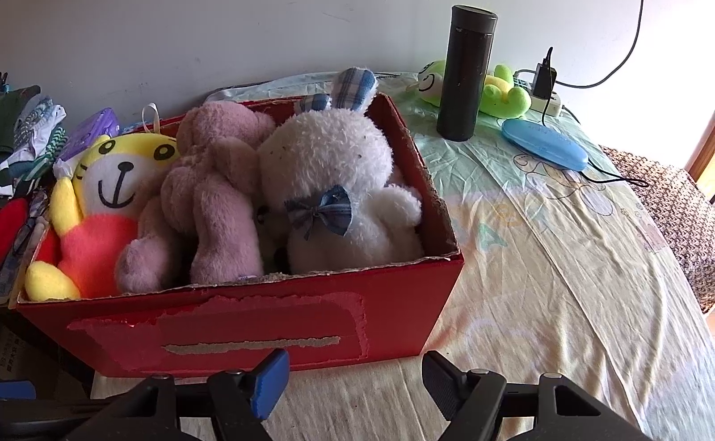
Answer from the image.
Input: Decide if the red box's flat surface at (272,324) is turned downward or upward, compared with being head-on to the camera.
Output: Downward.
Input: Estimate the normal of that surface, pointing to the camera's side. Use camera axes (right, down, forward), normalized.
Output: (0.15, 0.71, -0.68)
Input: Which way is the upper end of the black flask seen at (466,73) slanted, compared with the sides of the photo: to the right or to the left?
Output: To the right.
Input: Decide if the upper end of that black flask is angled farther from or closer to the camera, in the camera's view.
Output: Closer to the camera.
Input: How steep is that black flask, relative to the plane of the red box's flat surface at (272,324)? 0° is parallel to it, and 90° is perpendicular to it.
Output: 0 degrees.
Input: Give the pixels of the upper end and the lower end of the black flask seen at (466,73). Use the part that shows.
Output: (477,7) and (452,141)
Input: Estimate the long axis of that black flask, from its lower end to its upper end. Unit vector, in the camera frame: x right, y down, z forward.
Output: (0.00, -0.69, -0.72)
